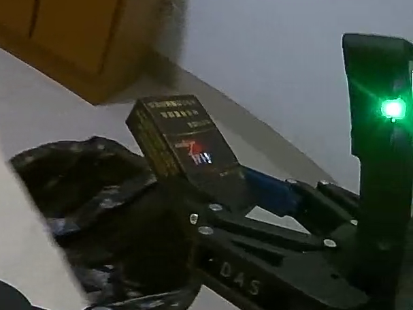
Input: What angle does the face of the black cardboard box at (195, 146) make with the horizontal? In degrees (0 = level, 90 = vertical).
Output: 7°
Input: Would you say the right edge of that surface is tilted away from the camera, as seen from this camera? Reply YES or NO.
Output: YES
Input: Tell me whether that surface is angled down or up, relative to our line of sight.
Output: up
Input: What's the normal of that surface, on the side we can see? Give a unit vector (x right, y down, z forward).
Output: (0.54, -0.65, -0.53)
